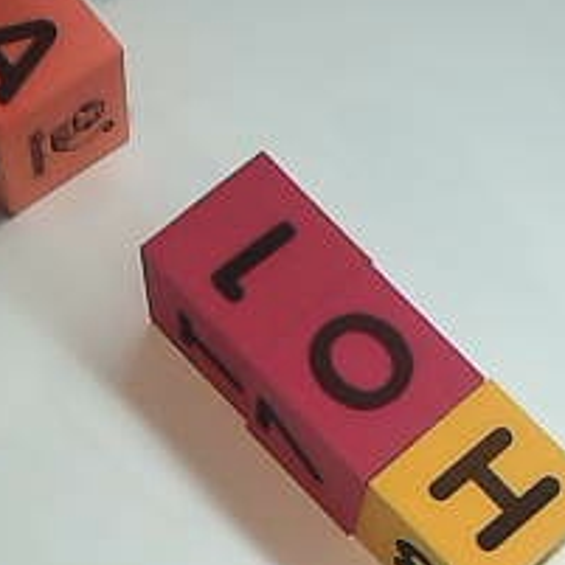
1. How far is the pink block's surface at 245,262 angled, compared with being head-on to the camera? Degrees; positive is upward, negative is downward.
28
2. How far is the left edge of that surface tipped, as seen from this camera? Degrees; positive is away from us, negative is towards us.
1
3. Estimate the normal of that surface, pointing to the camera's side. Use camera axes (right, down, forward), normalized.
(0.00, -0.45, -0.89)
